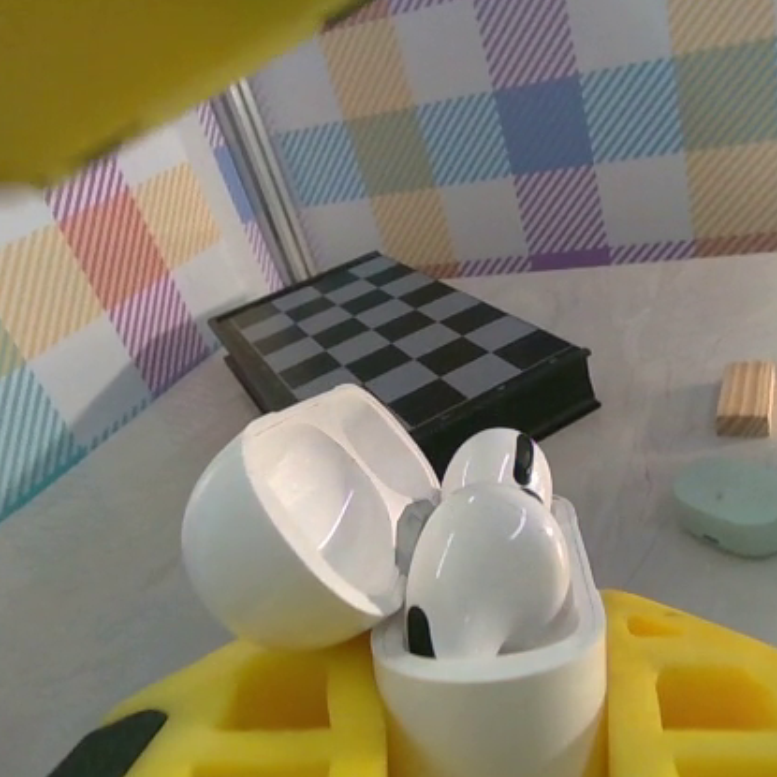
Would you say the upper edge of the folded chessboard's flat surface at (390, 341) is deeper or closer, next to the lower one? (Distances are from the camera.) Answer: deeper
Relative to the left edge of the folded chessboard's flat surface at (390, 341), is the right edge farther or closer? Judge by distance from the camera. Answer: closer
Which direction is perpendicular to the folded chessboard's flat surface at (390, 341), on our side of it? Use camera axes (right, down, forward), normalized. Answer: (-0.30, -0.84, -0.45)
